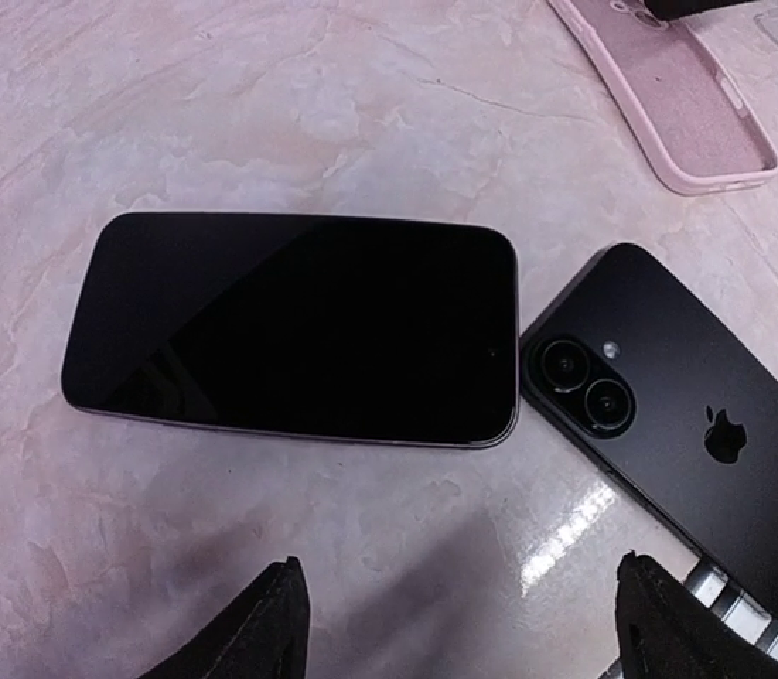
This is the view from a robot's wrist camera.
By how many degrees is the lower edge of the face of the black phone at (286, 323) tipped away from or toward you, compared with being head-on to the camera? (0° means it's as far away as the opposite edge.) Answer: Toward by 20 degrees
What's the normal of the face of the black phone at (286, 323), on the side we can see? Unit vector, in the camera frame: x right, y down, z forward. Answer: (0.01, -0.31, -0.95)
